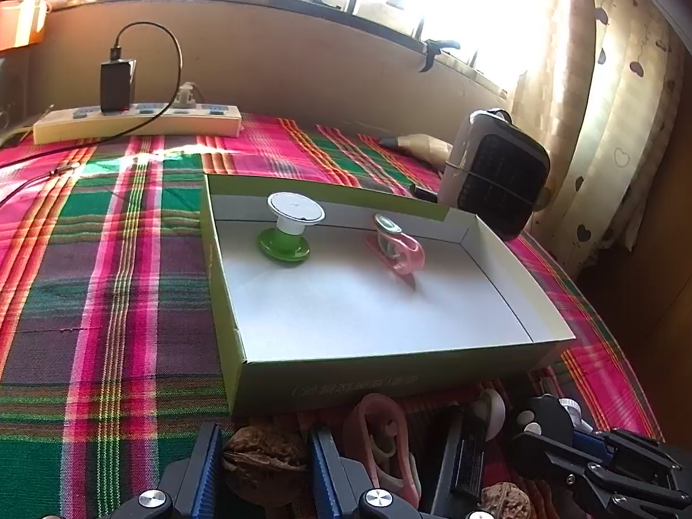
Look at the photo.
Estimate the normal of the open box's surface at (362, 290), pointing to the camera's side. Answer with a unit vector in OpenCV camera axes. [0.34, -0.77, -0.54]
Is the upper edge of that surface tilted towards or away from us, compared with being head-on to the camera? away
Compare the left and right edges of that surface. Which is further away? right
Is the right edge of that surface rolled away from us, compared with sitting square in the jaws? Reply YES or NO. YES
